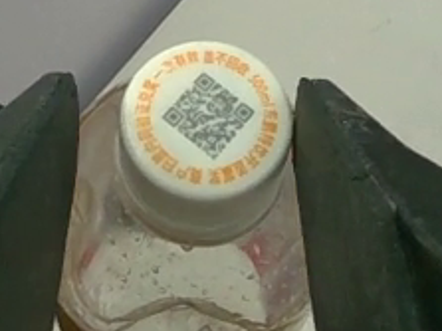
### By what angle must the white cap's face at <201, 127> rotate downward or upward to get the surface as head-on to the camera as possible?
turn it 16° downward

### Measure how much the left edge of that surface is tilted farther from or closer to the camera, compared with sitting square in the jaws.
1° farther from the camera

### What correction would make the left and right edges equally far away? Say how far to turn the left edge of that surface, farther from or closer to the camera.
0°

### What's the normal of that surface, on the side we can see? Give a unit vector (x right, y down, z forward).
[0.02, -0.23, -0.97]

